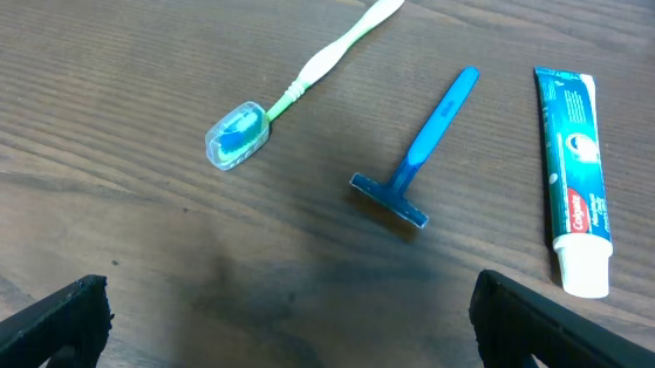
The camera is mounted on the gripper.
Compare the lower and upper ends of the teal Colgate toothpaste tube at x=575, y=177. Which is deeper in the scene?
Upper.

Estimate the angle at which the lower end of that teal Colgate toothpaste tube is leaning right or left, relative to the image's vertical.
Right by 5 deg.

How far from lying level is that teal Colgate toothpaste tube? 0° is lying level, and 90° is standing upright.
3 deg.

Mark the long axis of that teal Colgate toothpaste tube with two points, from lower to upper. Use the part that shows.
x=586, y=297 and x=564, y=62

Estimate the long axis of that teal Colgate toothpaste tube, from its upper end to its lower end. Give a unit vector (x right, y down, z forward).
[-0.26, 0.83, -0.50]

